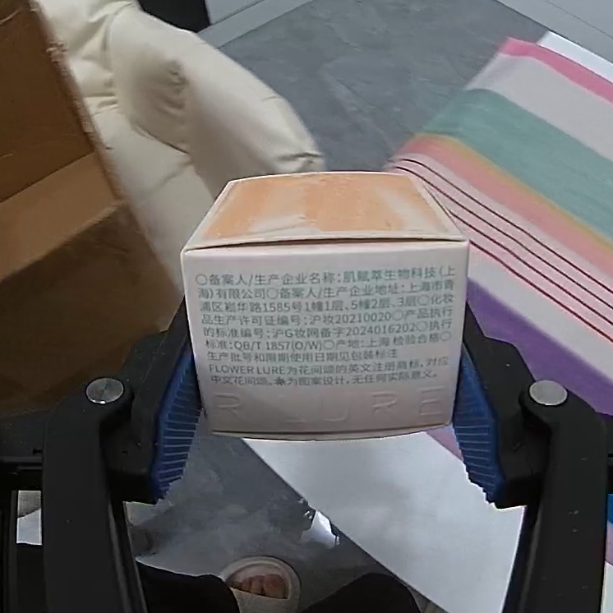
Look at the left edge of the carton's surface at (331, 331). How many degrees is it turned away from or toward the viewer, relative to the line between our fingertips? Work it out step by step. Normal (right, down, forward): (-0.02, 0.41, -0.91)
Line between the fingertips: (1.00, 0.01, -0.02)
Result: 0 deg
